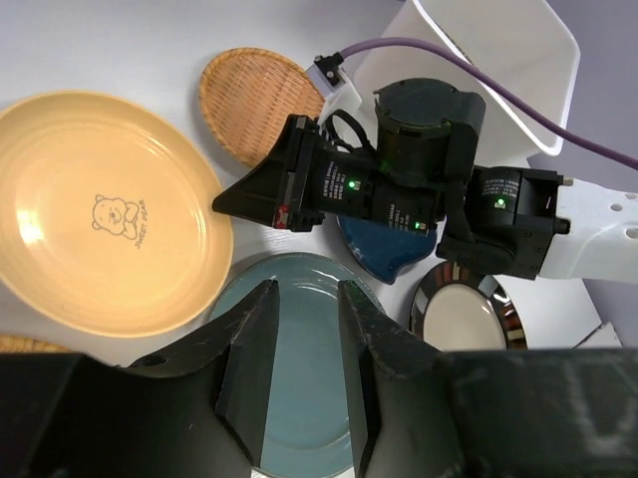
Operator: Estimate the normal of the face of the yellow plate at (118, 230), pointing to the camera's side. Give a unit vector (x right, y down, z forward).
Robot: [0.50, -0.31, -0.81]
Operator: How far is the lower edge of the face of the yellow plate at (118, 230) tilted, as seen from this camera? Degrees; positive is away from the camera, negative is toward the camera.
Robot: -19
